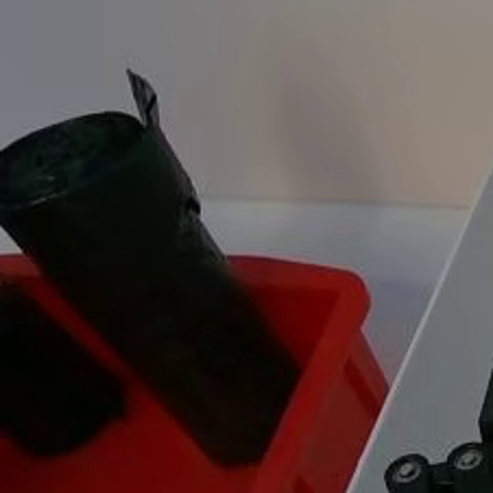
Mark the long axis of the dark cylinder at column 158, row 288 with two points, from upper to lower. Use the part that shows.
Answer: column 38, row 121 and column 273, row 447
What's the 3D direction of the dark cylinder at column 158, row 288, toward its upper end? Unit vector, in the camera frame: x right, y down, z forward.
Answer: x=-0.37, y=-0.66, z=-0.65
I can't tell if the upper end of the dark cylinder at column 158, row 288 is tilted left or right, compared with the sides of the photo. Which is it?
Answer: Left.
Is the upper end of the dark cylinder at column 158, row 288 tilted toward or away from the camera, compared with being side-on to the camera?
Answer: Toward.
